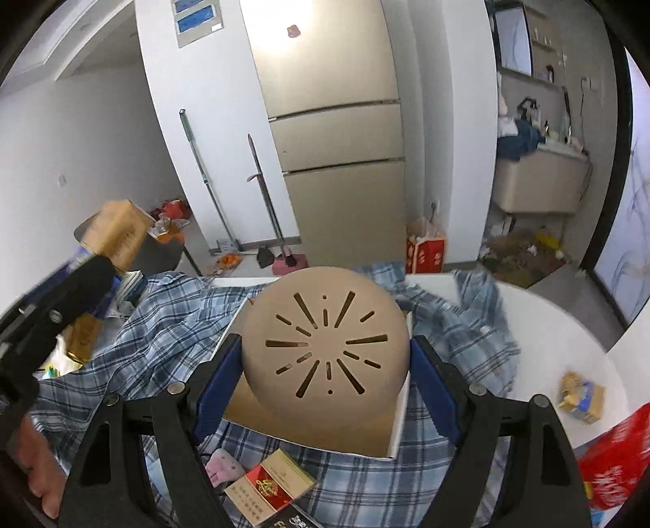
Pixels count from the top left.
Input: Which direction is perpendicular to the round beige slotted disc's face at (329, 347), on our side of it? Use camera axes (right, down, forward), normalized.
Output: [0.01, -0.43, -0.90]
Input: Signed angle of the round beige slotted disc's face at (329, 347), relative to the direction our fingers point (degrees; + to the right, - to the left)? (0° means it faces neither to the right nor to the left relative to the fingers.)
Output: 0
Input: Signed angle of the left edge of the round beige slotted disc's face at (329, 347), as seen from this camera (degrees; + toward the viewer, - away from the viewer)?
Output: 2
